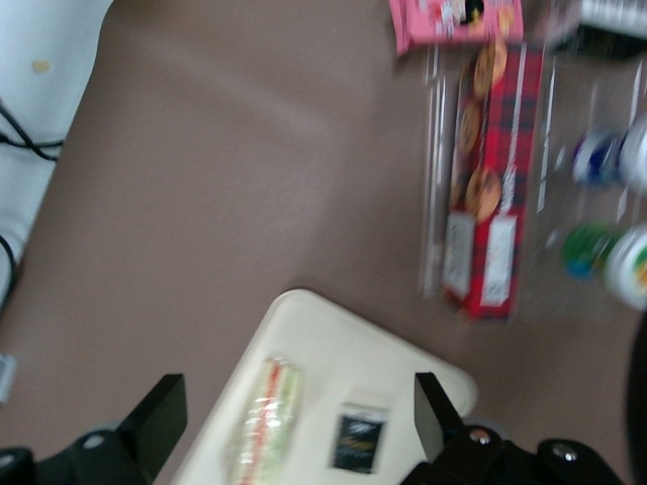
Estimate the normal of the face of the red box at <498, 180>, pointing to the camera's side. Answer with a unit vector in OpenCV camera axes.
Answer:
x=-0.05, y=0.13, z=-0.99
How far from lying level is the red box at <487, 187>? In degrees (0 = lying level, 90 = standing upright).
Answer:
0 degrees
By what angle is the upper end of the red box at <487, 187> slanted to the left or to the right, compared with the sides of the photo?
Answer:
right by 5 degrees
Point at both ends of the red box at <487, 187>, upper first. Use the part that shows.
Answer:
<498, 42> and <476, 318>
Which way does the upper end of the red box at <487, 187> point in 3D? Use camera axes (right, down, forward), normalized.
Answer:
x=0.03, y=-0.99, z=-0.13
